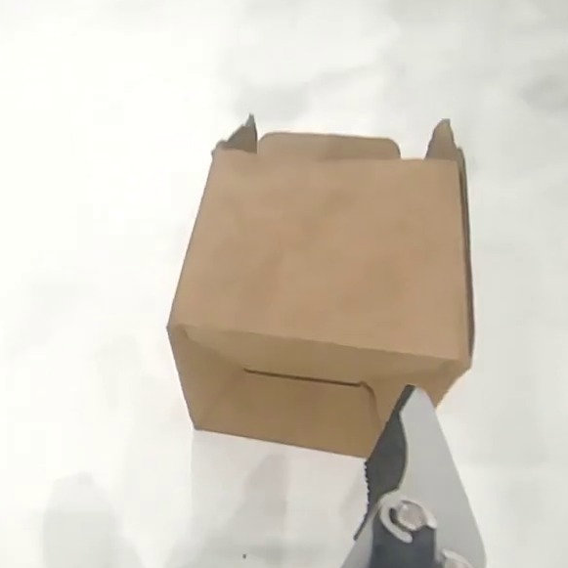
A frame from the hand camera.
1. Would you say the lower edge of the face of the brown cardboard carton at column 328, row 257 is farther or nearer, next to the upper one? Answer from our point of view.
Nearer.
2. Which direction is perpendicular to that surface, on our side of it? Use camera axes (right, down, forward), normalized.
(0.00, -0.63, -0.78)
